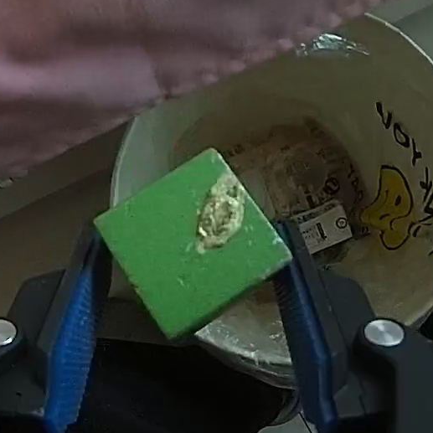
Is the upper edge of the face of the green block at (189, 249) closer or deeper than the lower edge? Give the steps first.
Normal (right, down, forward): x=0.04, y=-0.27, z=-0.96
Result: deeper
